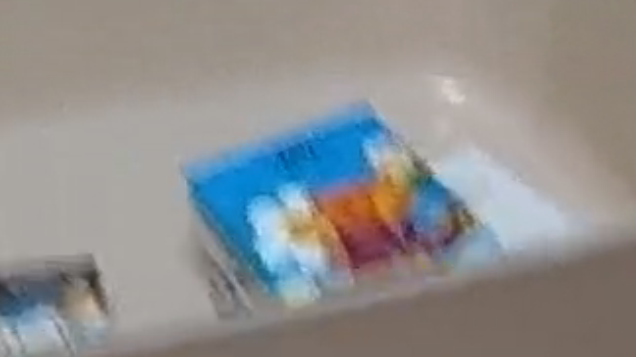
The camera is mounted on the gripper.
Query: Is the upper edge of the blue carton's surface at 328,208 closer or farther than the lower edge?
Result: farther
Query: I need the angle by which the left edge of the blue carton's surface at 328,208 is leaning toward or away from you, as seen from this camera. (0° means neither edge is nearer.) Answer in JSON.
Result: {"direction": "away", "degrees": 2}
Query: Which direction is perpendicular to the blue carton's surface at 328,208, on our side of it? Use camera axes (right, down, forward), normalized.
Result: x=-0.03, y=-0.76, z=-0.65
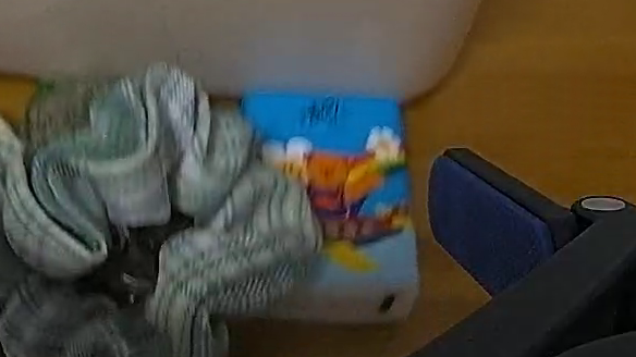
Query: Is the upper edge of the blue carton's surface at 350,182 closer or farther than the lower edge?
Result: farther
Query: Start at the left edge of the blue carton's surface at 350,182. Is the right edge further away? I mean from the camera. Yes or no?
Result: yes
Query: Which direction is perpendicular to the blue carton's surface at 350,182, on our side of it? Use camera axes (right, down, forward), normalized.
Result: x=0.15, y=-0.55, z=-0.82
